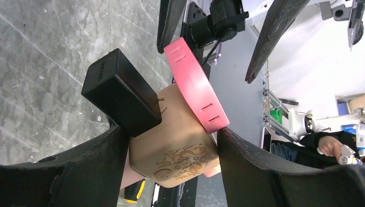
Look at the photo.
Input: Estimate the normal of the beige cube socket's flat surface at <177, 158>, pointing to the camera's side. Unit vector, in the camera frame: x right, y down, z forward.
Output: [0.18, 0.47, -0.87]
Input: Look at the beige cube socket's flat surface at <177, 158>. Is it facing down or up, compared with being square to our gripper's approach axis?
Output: up
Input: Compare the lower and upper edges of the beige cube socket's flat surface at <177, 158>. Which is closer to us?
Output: upper
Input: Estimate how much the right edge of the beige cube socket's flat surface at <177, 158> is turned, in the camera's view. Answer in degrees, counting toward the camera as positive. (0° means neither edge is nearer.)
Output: -13
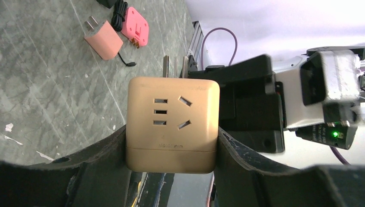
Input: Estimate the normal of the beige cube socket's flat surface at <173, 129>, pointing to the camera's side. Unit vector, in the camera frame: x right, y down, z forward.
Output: [0.02, 0.03, -1.00]
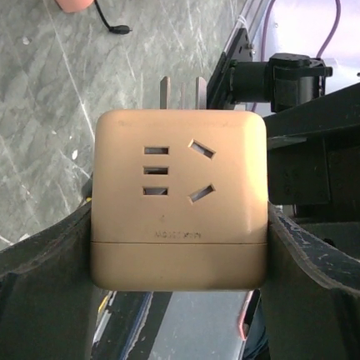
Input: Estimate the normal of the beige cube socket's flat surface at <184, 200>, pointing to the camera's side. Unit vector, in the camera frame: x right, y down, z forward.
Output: [-0.04, -0.02, -1.00]
